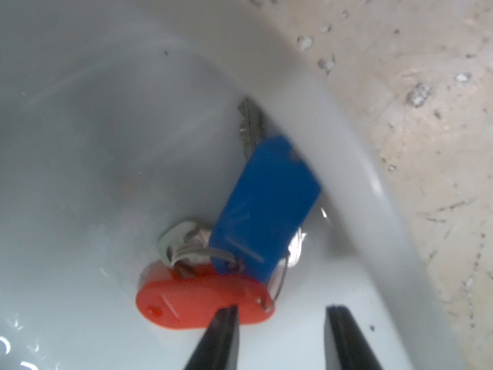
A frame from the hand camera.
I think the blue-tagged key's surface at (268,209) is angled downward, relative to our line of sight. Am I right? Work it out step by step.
Normal (right, down, forward): [-0.18, 0.33, -0.93]
Result: yes

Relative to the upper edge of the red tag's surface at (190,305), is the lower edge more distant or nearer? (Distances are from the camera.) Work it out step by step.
Normal (right, down, forward): [-0.26, 0.53, -0.81]
Result: more distant

